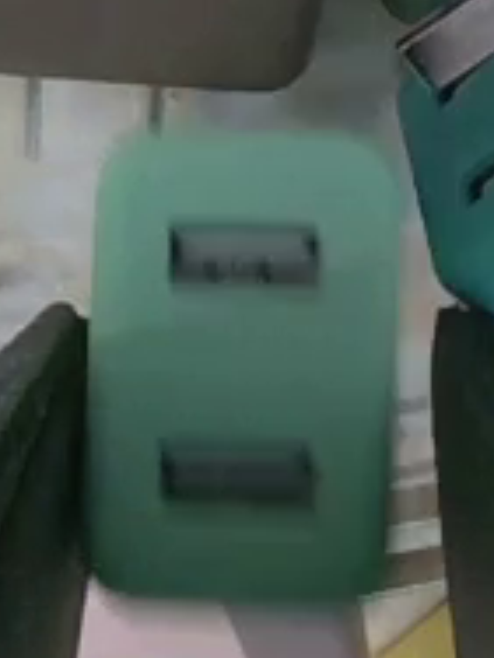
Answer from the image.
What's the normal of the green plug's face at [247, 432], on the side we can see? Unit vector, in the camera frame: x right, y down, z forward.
[0.01, 0.11, -0.99]

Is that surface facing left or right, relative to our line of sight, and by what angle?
0°

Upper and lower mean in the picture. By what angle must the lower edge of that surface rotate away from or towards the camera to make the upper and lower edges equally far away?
turn it 10° towards the camera

